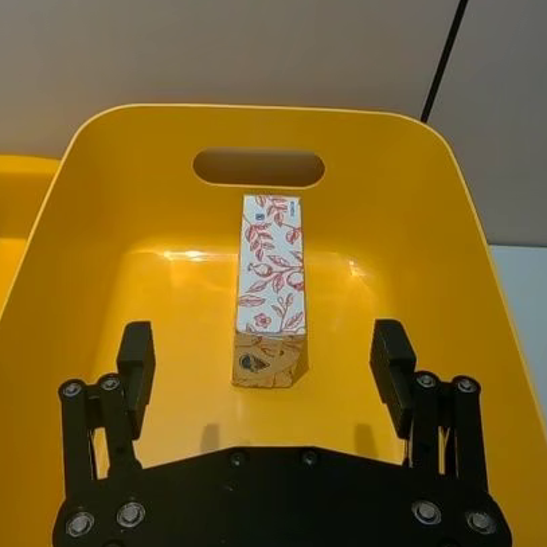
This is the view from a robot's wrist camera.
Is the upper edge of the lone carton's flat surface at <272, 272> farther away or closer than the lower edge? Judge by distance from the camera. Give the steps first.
Normal (right, down, forward): [0.06, -0.59, -0.80]
Result: farther away
